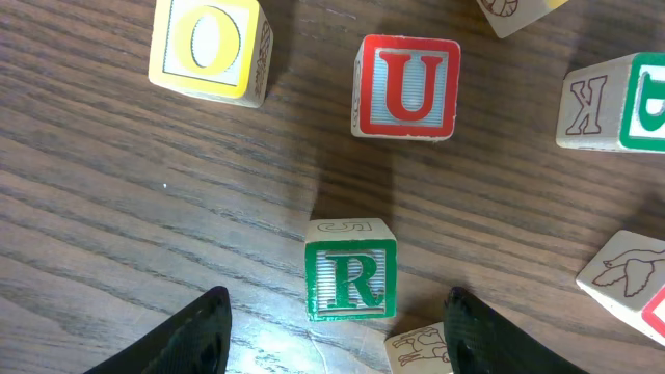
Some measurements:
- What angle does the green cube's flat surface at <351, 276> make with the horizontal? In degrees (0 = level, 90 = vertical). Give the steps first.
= Normal (right, down, forward): (0.03, 0.14, -0.99)
Up: (0.03, 0.13, -0.99)
Result: 1°.
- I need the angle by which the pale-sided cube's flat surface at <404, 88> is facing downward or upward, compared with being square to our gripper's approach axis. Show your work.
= Normal (right, down, forward): (0.02, 0.13, -0.99)
Fingers: (0.01, -0.44, 0.90)
Result: Upward by 19°.
